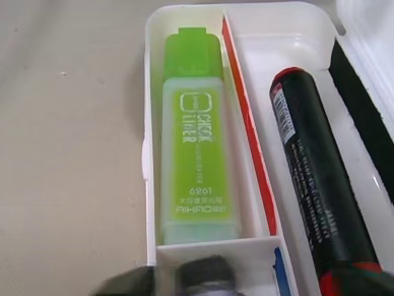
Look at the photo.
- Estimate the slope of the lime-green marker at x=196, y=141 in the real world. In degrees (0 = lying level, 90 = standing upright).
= 0°.
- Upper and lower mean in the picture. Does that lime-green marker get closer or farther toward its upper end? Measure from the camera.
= Farther.
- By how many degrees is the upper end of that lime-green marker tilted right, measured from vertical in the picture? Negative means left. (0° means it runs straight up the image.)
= -1
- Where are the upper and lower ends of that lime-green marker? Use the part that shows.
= x=194, y=28 and x=199, y=242
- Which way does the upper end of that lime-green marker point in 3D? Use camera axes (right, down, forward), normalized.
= x=-0.01, y=-0.73, z=0.69
